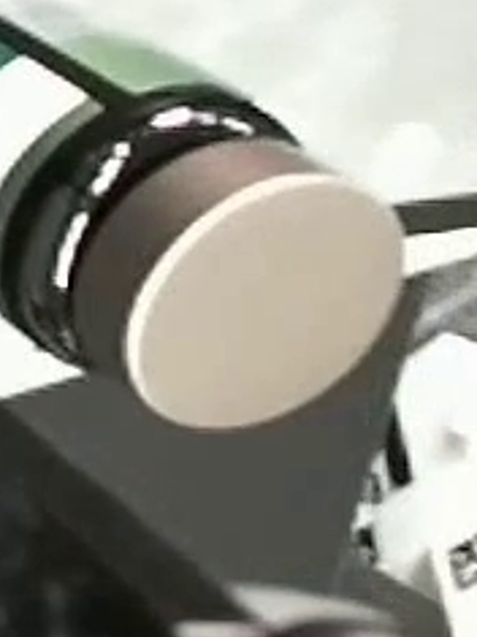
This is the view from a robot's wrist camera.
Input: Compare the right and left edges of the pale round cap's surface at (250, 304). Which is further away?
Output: Right
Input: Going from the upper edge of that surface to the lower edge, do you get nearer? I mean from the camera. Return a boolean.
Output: False
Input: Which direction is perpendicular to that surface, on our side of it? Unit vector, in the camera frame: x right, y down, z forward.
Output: (0.59, 0.46, -0.67)
